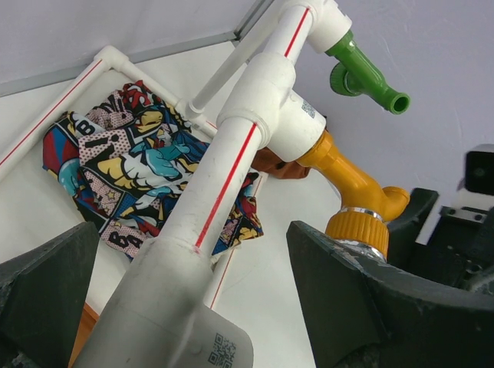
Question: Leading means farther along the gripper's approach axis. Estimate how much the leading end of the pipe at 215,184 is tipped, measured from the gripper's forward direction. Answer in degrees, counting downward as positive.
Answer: 0

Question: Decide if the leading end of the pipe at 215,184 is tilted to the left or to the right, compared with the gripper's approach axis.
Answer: to the right

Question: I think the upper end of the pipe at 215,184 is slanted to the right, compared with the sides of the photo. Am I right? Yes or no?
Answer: yes

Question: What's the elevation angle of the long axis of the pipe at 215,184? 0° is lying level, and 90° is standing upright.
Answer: 3 degrees

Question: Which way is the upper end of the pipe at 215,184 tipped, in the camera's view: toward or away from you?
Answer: away from me

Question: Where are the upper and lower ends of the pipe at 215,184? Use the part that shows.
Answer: 246,119 and 184,248

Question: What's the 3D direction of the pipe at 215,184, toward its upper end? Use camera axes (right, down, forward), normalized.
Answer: [0.28, -0.71, 0.64]

